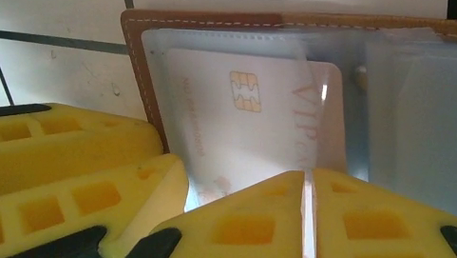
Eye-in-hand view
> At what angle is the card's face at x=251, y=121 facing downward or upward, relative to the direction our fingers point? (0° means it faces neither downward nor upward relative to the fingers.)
up by 7 degrees
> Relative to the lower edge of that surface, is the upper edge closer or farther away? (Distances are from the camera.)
closer
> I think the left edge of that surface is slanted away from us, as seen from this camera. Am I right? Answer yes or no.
yes
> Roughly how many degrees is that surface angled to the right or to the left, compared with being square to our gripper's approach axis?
left by 29 degrees
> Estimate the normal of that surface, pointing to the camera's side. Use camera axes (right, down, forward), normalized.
[-0.62, 0.45, -0.64]
